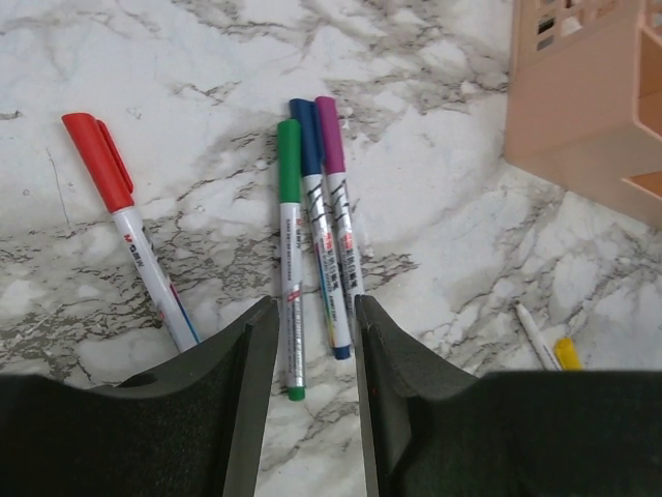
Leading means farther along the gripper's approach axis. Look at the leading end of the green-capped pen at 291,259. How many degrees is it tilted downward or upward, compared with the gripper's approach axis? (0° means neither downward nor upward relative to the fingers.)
Up by 39 deg
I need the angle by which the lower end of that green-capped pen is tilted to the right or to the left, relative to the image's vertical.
Right by 2 deg
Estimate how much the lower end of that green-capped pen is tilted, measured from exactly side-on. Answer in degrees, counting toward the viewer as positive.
1
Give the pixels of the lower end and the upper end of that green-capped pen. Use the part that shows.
296,400 and 286,119
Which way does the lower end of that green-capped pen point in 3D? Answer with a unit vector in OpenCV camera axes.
x=0.04, y=1.00, z=-0.03
